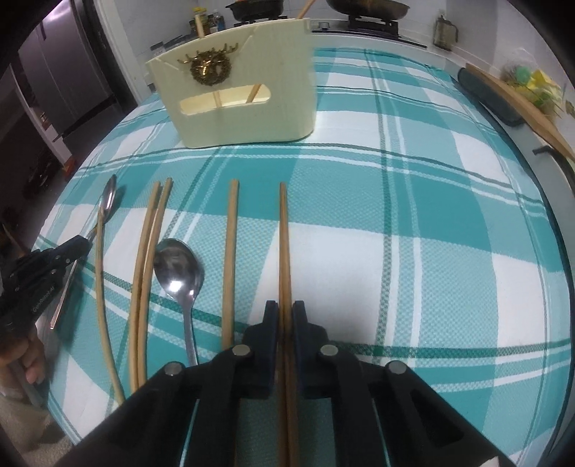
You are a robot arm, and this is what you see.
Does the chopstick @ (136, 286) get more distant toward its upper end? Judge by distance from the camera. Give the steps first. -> Ends: upper (159, 181); lower (135, 393)
Axis, lower to upper (right, down, forward): x=-0.15, y=-0.82, z=0.55
Result: Yes.
